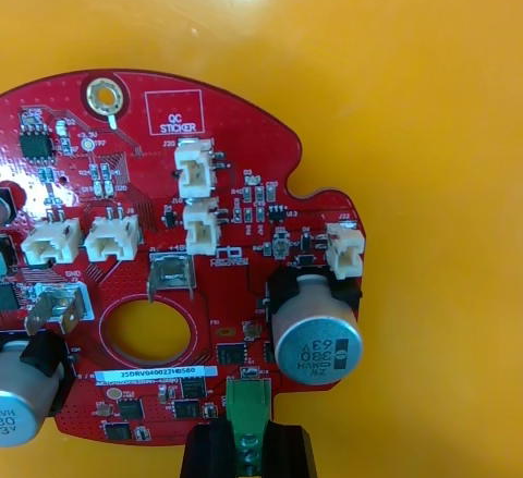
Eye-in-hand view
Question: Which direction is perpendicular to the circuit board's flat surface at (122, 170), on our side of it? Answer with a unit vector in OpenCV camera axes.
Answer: [0.07, 0.41, -0.91]

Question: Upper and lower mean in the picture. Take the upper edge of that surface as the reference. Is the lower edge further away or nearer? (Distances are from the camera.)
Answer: Further away

